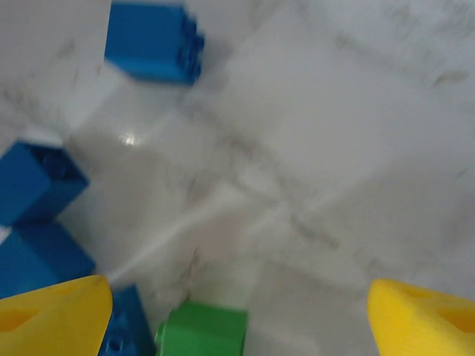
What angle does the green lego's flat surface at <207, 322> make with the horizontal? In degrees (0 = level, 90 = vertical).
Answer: 89 degrees
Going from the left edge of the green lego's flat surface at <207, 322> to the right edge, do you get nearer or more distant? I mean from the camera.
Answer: more distant
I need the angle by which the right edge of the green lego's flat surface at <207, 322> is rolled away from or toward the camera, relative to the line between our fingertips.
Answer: away by 6 degrees
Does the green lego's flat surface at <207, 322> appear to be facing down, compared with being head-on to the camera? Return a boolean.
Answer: false
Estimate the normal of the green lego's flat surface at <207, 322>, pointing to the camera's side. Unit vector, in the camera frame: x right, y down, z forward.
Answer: (0.11, -0.99, -0.02)
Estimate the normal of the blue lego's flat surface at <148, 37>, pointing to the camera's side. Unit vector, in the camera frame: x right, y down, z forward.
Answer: (-0.14, -0.01, -0.99)
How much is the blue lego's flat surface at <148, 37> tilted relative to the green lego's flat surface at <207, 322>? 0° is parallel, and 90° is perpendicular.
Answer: 89 degrees
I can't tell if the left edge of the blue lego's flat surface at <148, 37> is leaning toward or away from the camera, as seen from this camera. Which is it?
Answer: away
